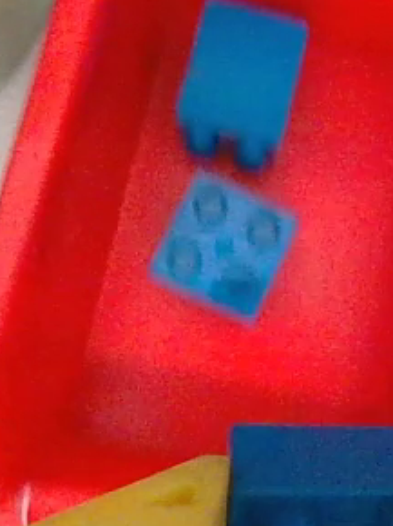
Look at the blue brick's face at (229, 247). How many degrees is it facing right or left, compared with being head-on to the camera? 5° left
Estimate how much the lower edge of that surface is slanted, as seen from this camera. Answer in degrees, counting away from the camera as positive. 0
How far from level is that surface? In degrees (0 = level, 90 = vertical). 7°
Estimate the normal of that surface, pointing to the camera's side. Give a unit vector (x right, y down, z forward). (-0.13, 0.02, -0.99)
